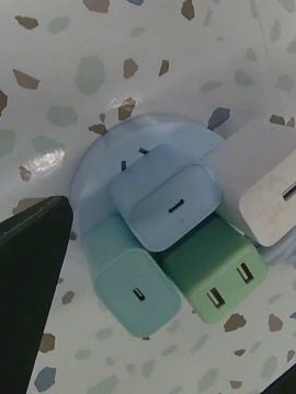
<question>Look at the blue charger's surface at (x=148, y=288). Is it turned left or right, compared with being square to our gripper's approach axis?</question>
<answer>Right</answer>
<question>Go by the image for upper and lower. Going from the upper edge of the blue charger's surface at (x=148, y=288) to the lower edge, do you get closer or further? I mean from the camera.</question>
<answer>Further</answer>
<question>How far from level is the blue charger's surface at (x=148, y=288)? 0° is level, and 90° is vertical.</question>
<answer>8 degrees</answer>
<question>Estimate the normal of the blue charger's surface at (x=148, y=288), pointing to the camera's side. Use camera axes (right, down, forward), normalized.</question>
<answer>[0.24, 0.30, -0.92]</answer>
